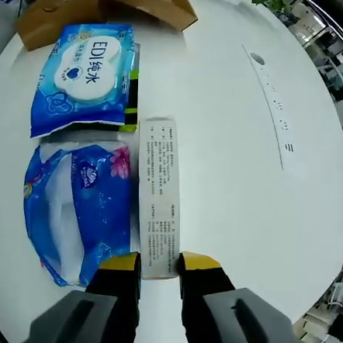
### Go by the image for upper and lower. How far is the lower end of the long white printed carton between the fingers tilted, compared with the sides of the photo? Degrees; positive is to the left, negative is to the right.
-1

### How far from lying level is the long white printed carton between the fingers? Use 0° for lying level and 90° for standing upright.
1°

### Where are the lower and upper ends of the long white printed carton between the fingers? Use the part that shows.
161,279 and 158,117

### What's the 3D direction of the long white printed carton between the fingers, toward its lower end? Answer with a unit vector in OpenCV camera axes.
x=0.02, y=0.99, z=-0.13

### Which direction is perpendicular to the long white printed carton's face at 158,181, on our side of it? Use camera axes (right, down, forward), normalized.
x=0.10, y=-0.11, z=-0.99

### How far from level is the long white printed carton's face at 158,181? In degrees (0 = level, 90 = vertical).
8°

